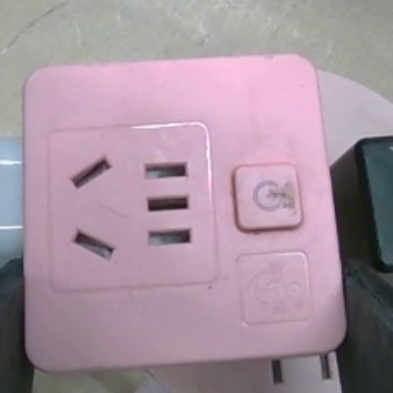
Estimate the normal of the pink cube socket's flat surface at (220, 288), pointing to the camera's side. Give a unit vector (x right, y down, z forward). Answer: x=0.02, y=-0.23, z=-0.97
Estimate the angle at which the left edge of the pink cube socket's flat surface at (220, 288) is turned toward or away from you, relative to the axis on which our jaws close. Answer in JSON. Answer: {"direction": "toward", "degrees": 1}
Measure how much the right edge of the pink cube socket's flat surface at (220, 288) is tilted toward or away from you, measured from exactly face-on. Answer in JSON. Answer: {"direction": "away", "degrees": 3}
